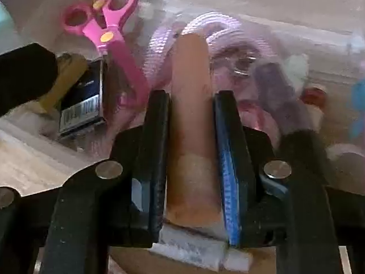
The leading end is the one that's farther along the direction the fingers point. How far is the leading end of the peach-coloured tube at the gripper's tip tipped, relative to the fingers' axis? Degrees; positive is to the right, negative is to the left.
-1
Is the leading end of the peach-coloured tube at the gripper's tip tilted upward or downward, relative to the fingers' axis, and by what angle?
Upward by 20 degrees
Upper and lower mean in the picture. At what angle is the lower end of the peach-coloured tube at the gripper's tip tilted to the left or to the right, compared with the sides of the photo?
To the right by 2 degrees
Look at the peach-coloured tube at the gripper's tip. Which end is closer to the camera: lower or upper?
The lower end
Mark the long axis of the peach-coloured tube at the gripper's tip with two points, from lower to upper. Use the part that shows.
195,226 and 189,33
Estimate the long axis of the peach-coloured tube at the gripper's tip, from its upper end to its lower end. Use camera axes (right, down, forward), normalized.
x=0.00, y=0.81, z=-0.59
